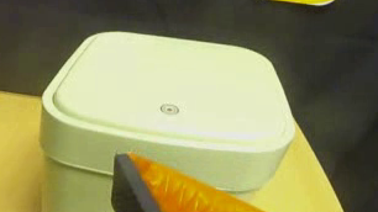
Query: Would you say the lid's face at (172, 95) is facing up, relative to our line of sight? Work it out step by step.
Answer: Normal (right, down, forward): [0.17, -0.83, -0.53]
Result: yes
